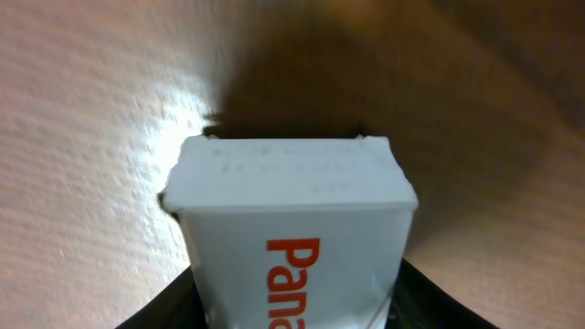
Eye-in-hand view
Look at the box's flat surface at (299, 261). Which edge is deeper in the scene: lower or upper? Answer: lower
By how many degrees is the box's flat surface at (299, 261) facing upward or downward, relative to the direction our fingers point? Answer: 1 degree down
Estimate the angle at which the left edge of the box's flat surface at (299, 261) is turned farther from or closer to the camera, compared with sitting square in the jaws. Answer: 5 degrees closer
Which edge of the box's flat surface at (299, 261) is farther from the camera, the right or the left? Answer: right
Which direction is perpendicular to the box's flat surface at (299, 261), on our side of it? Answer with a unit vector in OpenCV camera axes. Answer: x=0.08, y=0.44, z=-0.89
